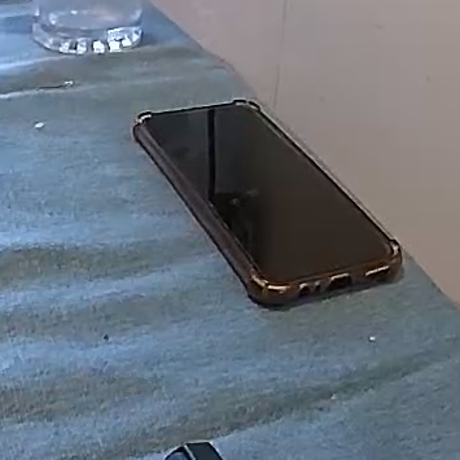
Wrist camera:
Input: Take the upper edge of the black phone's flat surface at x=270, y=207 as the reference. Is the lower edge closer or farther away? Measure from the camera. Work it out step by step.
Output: Normal (right, down, forward): [0.11, -0.81, -0.57]
Result: closer
